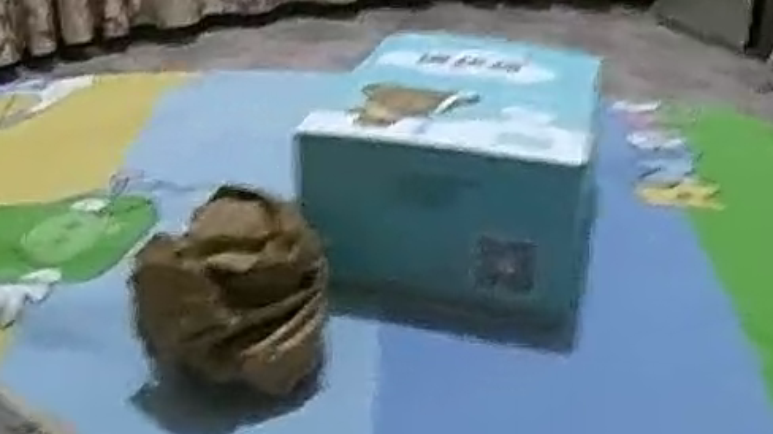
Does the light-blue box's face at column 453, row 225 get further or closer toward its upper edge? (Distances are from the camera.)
Closer.
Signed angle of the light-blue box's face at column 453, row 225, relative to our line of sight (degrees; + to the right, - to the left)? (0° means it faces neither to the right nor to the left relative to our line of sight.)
-10
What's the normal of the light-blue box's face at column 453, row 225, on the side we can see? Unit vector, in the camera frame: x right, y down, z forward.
x=-0.21, y=0.33, z=-0.92
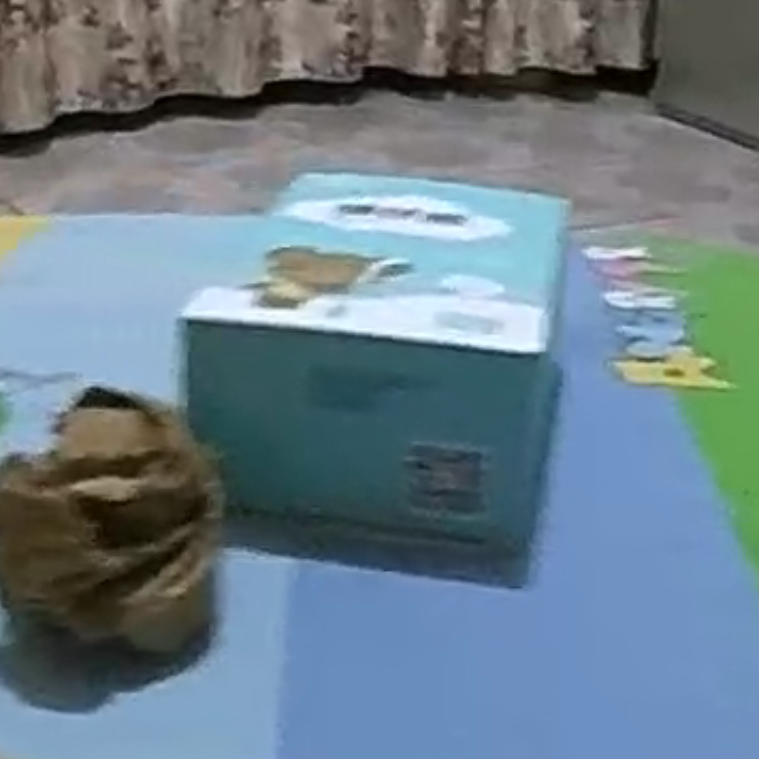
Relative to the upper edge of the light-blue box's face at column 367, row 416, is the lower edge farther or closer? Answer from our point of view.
Farther.
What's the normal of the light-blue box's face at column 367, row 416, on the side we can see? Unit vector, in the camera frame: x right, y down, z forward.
x=-0.16, y=0.34, z=-0.93
